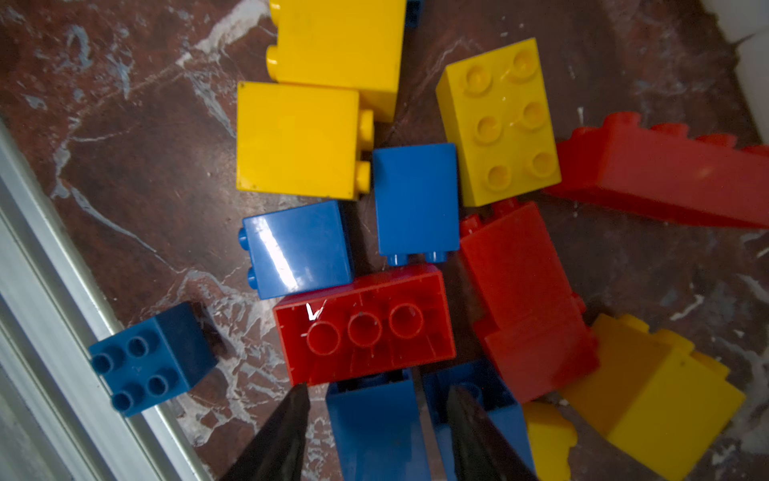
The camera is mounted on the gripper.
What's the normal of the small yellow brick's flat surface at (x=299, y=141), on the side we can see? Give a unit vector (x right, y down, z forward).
[0.01, 0.11, -0.99]
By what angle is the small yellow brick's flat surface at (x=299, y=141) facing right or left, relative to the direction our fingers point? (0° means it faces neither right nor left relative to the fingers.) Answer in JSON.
{"direction": "left", "degrees": 2}
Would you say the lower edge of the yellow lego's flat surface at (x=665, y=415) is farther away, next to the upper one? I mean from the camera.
yes
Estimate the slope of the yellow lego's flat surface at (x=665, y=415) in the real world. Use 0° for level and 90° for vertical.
1 degree
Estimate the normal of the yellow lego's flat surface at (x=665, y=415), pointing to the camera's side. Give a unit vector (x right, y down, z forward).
[0.01, 0.10, -1.00]
